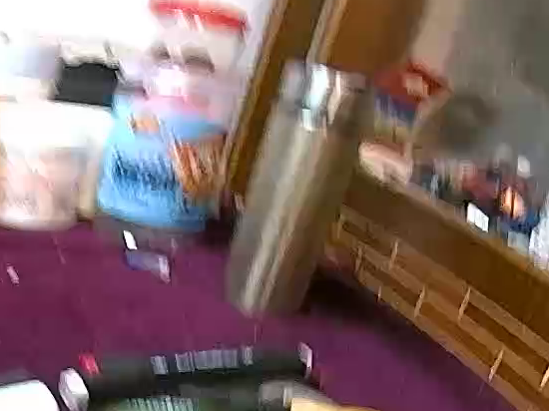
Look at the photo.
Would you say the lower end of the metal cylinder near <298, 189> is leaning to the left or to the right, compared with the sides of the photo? Left
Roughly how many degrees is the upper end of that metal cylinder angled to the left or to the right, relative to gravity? Left by 2 deg
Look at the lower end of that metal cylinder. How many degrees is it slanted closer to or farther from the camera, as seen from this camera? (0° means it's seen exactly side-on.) Farther by 8 deg
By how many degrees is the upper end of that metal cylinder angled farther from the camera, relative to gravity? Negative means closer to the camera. 0
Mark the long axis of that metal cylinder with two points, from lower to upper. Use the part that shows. <256, 316> and <337, 66>
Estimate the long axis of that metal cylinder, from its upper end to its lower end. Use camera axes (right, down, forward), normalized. [-0.30, 0.94, 0.17]
